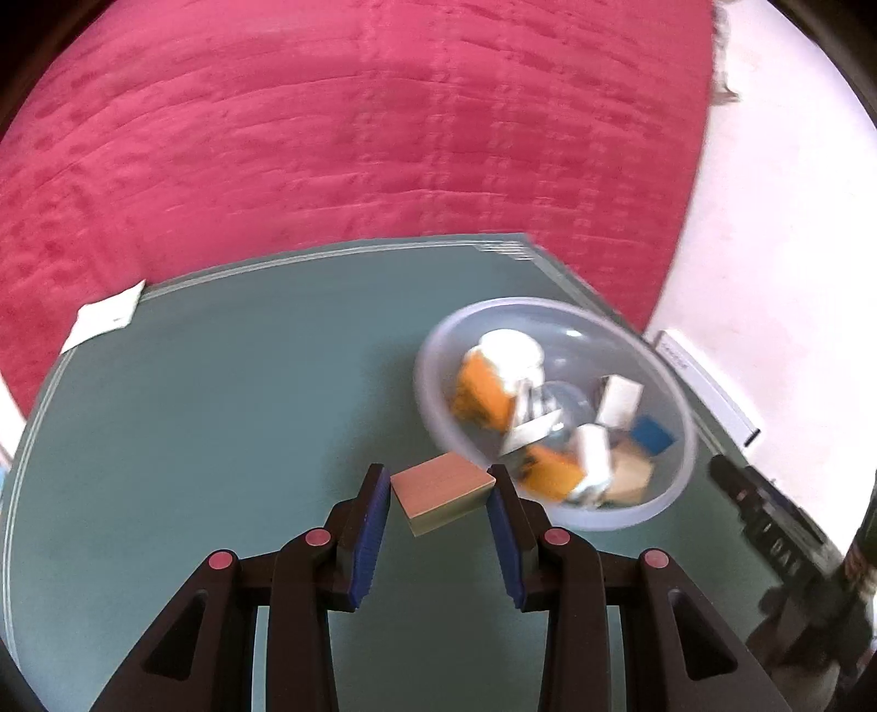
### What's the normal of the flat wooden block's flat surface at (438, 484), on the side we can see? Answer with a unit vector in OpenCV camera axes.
x=-0.15, y=-0.93, z=-0.32

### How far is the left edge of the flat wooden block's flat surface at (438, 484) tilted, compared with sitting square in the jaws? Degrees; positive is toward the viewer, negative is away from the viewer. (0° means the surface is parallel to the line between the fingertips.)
-9

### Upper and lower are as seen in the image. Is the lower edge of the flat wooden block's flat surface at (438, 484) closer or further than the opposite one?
closer

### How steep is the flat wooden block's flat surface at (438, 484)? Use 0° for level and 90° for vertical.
25°

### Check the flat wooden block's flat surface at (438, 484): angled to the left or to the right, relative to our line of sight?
left

